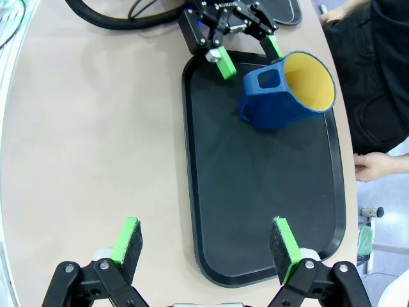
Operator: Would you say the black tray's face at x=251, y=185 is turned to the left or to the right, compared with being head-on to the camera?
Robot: Right
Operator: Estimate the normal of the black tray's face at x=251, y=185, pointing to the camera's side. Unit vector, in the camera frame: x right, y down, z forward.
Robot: x=0.23, y=-0.17, z=-0.96
